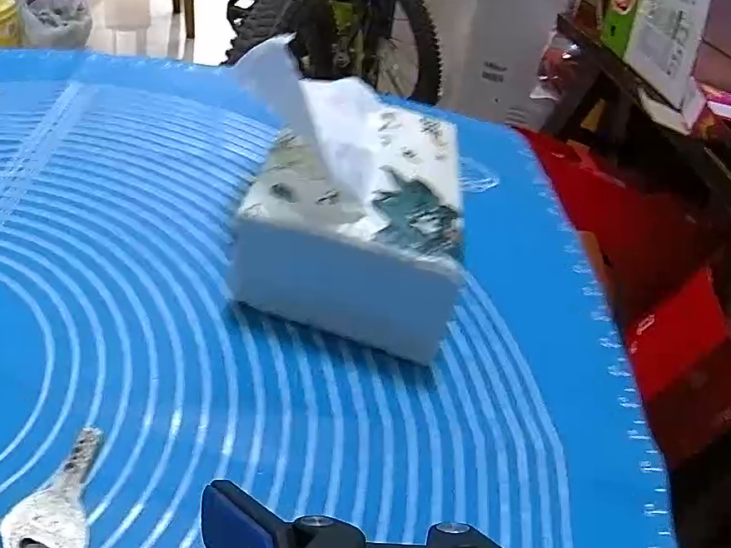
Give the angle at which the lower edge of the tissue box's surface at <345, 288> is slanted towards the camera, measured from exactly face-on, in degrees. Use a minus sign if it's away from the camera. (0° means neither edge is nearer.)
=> -36
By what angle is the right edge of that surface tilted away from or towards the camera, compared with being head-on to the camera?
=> towards by 11 degrees
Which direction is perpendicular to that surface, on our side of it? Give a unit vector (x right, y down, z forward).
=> [-0.13, 0.56, -0.82]
